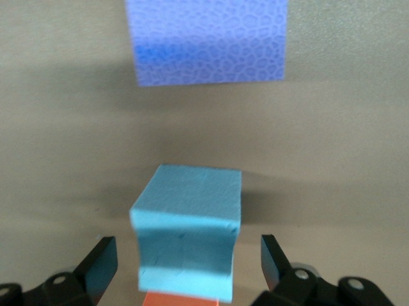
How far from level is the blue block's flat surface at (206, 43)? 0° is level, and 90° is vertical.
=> 2°.
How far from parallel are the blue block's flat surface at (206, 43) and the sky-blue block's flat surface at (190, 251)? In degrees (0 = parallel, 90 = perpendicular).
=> 5°.
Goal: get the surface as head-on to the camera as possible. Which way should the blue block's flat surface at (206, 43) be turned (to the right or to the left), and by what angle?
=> Turn it to the right by 7°.
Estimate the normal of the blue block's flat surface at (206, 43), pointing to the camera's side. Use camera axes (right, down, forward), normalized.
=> (-0.13, 0.41, -0.90)
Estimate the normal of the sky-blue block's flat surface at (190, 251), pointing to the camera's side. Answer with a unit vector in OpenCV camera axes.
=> (-0.15, 0.33, -0.93)
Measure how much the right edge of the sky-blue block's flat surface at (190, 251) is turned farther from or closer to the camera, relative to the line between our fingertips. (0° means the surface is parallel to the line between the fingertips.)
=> Closer to the camera by 9°.
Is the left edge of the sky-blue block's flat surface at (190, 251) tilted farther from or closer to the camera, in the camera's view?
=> Farther from the camera.
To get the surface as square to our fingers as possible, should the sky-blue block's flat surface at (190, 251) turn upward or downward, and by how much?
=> Turn it upward by 13°.
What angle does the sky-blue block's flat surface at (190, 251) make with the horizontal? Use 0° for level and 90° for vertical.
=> 4°.
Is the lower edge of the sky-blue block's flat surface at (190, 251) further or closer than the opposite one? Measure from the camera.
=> Further.
